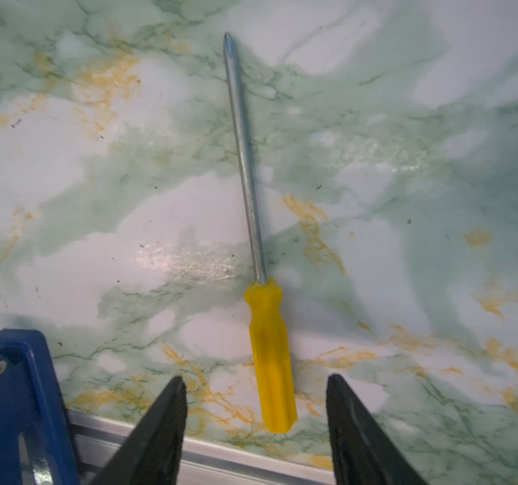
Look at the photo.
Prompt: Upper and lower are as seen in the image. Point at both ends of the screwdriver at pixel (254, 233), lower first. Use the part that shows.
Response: (282, 433) and (227, 32)

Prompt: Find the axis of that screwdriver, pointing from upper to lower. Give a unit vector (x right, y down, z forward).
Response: [0.14, 0.98, 0.15]

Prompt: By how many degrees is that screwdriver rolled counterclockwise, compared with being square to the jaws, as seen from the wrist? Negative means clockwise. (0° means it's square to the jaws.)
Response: 9

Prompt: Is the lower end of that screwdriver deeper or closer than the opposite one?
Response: deeper

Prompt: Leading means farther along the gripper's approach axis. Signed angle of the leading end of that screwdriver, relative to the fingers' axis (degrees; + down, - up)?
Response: -70

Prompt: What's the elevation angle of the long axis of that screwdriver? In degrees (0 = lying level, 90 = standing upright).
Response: 6 degrees

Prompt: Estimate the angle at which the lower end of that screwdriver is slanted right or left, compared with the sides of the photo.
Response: 8 degrees right

